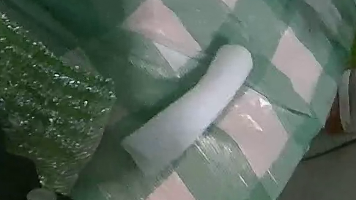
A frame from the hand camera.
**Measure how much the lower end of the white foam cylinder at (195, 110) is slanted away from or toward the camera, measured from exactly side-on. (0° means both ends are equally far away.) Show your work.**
Ends: lower (137, 166); upper (248, 50)
Axis, upper to lower (right, down, forward): (-0.64, 0.59, -0.48)
Result: 31° toward.

